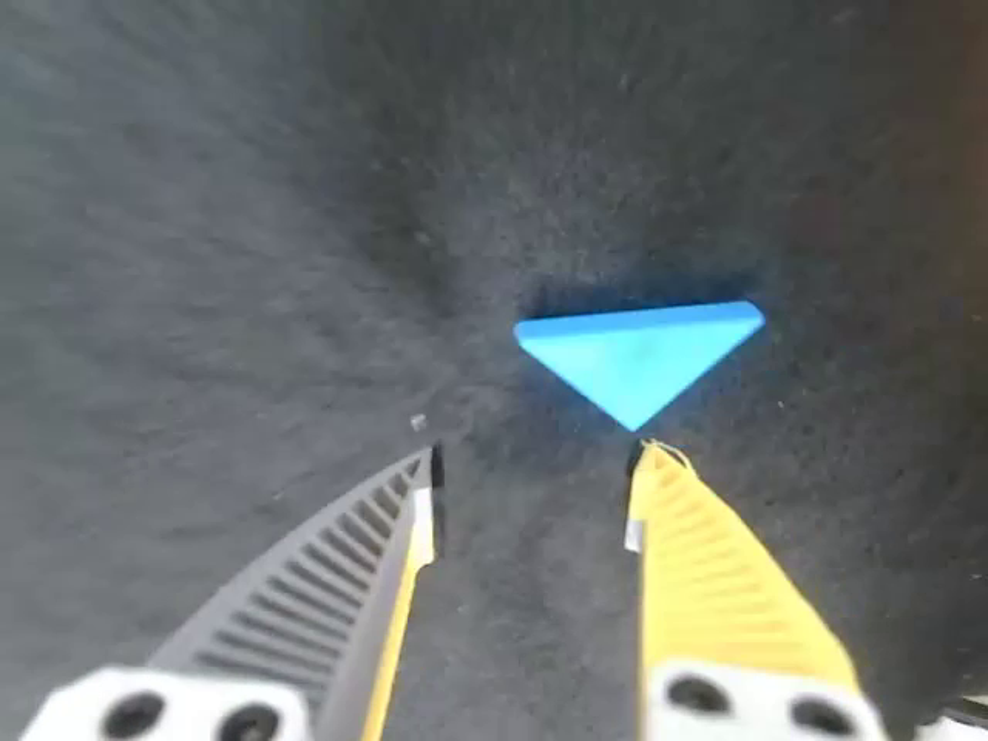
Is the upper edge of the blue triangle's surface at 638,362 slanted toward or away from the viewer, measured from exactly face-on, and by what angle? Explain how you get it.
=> Normal (right, down, forward): (0.09, 0.60, -0.80)
Result: 37 degrees toward
